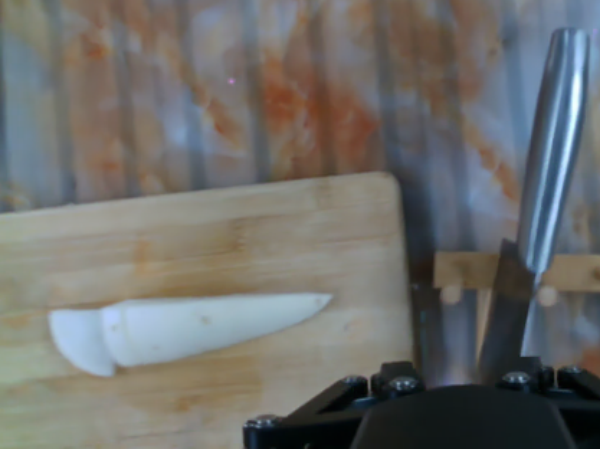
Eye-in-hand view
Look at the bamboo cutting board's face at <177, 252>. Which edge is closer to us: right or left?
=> Right.
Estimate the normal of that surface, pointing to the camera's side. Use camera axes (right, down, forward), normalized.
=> x=-0.25, y=0.01, z=-0.97
